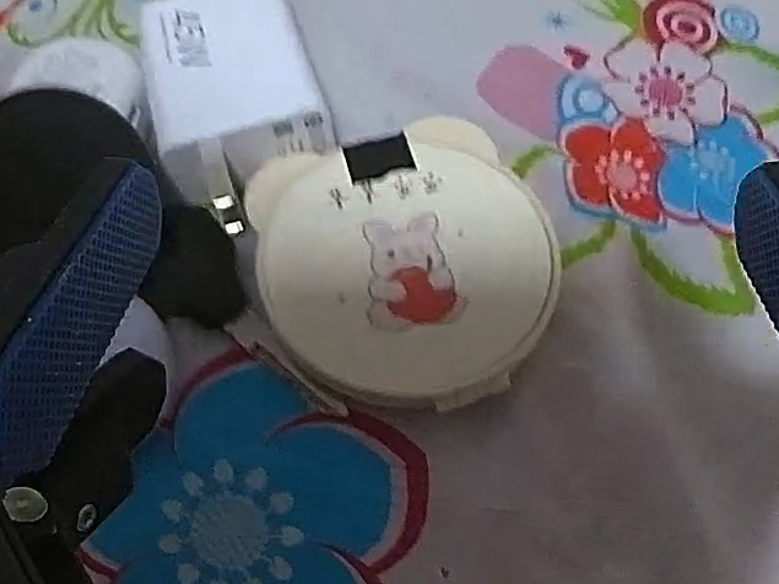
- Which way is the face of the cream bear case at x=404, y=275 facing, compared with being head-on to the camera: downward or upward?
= Up
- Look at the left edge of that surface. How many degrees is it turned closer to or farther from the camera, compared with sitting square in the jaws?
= 3° closer
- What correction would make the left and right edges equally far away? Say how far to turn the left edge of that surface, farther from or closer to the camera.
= Turn it 1° farther from the camera
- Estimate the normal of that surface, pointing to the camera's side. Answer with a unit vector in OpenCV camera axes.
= x=0.00, y=-0.42, z=-0.91
